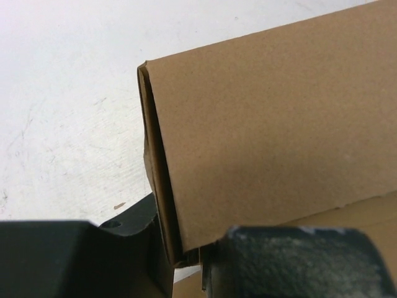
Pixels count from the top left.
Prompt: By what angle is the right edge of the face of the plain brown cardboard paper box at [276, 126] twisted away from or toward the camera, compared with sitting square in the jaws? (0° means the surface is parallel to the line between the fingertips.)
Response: toward by 3°

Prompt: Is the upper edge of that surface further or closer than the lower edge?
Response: further

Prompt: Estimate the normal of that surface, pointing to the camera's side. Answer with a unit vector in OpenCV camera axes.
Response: (-0.07, -0.37, -0.93)

